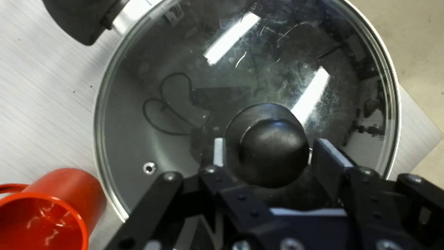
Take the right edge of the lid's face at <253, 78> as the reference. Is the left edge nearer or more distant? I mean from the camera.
nearer
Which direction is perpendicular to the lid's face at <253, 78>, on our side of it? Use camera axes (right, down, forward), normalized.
(0.08, 0.19, -0.98)
